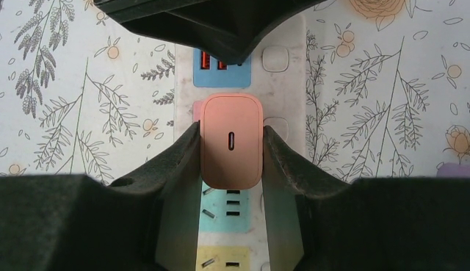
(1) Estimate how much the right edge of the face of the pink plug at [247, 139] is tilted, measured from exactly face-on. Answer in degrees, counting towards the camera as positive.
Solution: 0
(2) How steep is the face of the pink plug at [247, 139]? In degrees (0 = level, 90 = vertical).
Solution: 1 deg
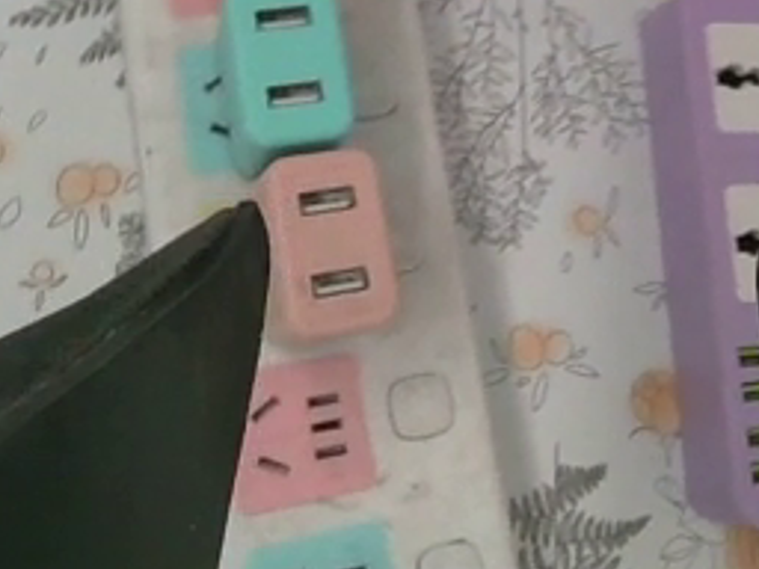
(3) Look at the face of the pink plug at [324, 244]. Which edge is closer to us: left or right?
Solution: left
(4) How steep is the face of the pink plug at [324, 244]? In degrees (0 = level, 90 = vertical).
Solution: 2 deg
